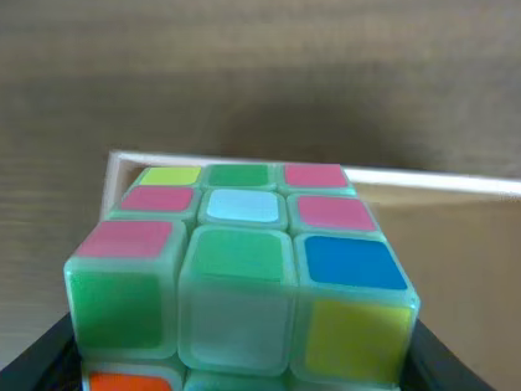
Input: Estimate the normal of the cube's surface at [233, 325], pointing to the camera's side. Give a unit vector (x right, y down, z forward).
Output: (0.01, 0.34, -0.94)
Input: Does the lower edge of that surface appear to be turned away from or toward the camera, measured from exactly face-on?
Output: Away
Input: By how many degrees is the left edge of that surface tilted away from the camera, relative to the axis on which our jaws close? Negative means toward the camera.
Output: 5
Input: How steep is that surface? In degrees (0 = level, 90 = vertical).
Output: 27 degrees
